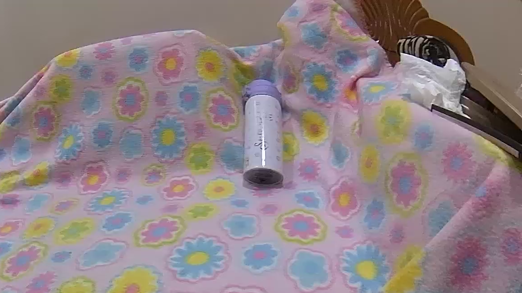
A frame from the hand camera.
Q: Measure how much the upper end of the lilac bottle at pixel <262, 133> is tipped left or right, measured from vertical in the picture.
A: 0°
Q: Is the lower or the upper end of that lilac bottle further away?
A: Upper
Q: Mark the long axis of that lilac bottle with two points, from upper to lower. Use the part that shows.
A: <261, 79> and <261, 188>
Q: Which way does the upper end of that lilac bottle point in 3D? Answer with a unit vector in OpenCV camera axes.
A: (0.03, -0.85, 0.52)
